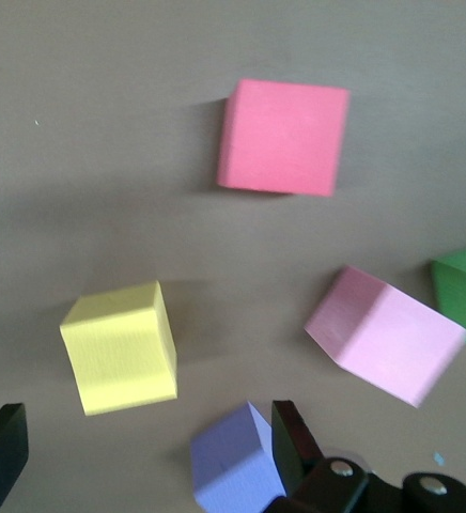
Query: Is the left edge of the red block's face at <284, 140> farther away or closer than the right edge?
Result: Closer
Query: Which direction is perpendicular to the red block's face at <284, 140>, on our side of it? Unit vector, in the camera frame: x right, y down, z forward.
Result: (0.13, 0.23, -0.97)
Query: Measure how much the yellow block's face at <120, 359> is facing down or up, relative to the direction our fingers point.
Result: Down by 5°
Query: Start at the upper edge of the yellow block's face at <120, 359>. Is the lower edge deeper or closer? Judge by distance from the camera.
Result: Deeper
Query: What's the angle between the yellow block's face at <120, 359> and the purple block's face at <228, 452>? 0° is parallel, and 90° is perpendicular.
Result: 89°
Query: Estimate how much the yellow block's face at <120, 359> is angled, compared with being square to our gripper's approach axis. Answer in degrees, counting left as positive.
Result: -2
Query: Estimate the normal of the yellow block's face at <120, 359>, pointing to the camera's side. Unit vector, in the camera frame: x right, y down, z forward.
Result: (0.17, 0.20, -0.96)
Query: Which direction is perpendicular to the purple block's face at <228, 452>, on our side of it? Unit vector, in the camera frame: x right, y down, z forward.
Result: (-0.58, -0.76, -0.28)
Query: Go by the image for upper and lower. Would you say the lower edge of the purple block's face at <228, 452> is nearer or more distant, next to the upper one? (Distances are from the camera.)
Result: Nearer
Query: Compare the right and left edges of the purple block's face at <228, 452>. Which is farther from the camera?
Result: The left edge
